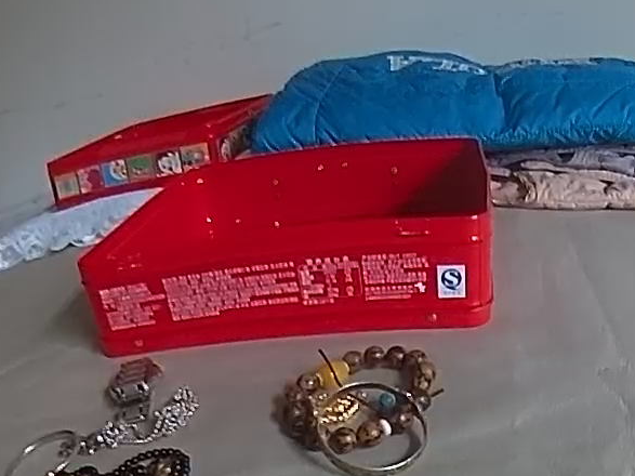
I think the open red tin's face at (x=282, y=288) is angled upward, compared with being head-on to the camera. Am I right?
no
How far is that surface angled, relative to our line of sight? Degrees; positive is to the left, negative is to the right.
13
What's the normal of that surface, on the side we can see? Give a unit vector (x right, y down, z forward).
x=-0.18, y=0.31, z=-0.93
